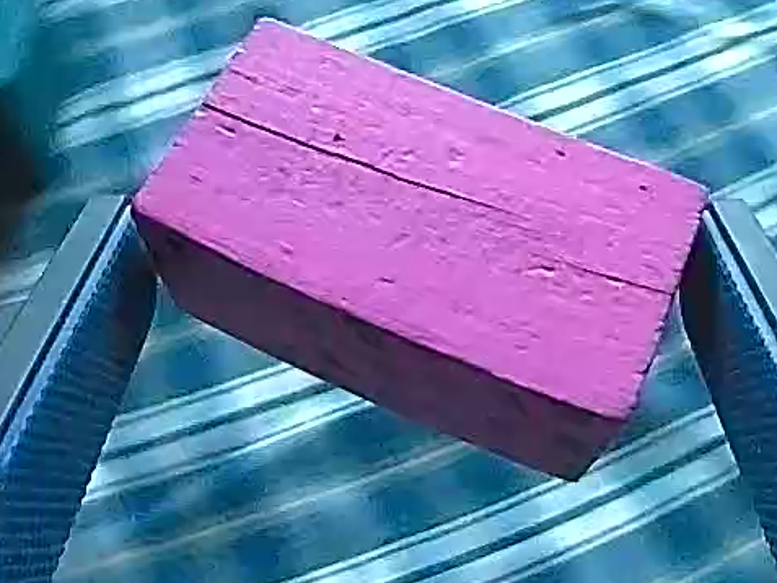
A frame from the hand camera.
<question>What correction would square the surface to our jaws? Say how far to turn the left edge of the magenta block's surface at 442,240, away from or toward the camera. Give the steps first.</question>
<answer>Normal (right, down, forward): (-0.02, -0.38, -0.93)
Line between the fingertips: (1.00, 0.01, -0.01)
Result: turn it toward the camera by 1 deg</answer>
